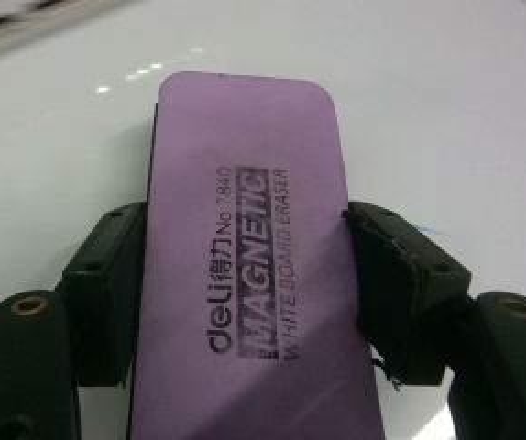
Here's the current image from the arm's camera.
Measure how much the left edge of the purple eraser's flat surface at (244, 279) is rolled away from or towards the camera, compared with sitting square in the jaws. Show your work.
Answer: Normal (right, down, forward): (0.22, -0.40, -0.89)
Line between the fingertips: (0.99, 0.00, 0.13)
Result: 6° towards the camera
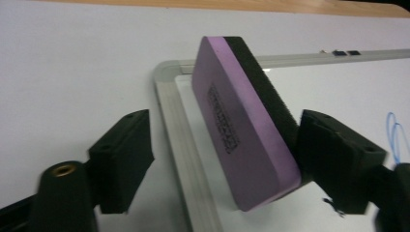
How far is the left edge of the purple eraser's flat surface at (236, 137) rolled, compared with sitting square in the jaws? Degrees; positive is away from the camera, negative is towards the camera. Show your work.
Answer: Normal (right, down, forward): (-0.91, 0.13, -0.39)
Line between the fingertips: (1.00, 0.00, 0.00)
Result: 66
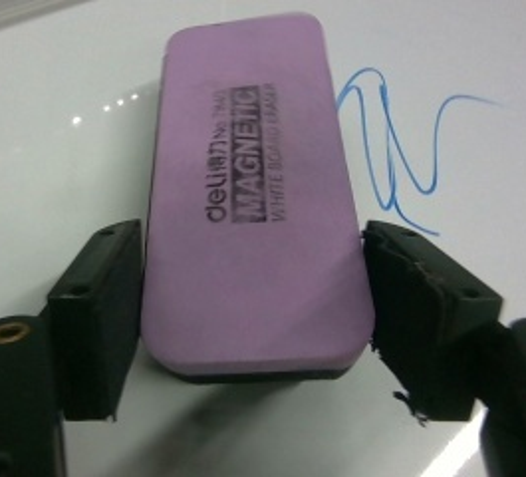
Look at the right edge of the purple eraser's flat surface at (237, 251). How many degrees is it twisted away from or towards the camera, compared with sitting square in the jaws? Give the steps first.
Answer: Normal (right, down, forward): (0.05, -0.42, -0.90)
Line between the fingertips: (0.99, 0.00, 0.12)
Result: 3° towards the camera
